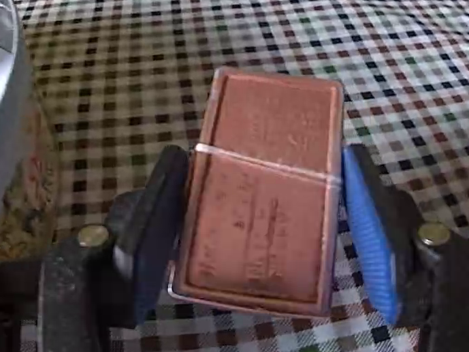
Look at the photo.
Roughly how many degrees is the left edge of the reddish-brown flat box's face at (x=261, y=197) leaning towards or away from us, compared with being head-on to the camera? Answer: Towards by 4 degrees.
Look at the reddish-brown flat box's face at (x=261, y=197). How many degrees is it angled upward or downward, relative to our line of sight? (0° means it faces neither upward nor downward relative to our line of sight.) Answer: Up by 18 degrees.
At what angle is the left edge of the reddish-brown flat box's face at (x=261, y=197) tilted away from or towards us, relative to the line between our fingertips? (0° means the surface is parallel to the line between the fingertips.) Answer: Towards by 3 degrees.
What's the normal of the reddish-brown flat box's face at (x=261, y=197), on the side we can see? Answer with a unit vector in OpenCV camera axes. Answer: x=0.00, y=-0.36, z=-0.93
